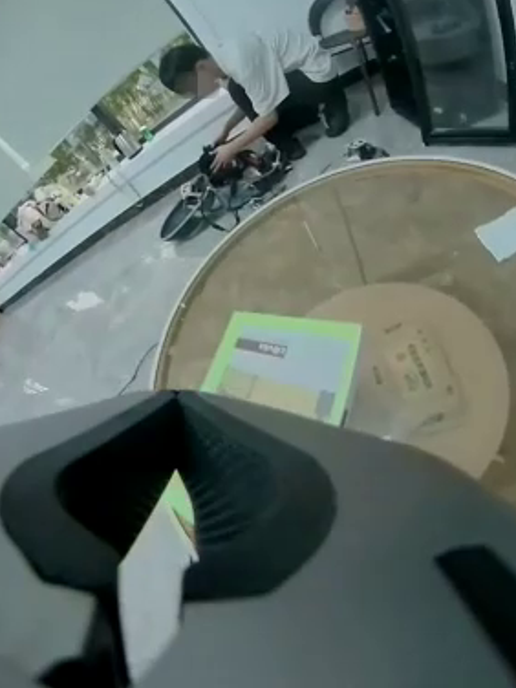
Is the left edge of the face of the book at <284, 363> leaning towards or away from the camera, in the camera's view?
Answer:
Away
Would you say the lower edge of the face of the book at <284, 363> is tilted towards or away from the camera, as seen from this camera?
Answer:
Towards
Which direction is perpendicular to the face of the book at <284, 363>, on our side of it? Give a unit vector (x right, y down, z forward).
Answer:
[-0.47, -0.36, -0.81]
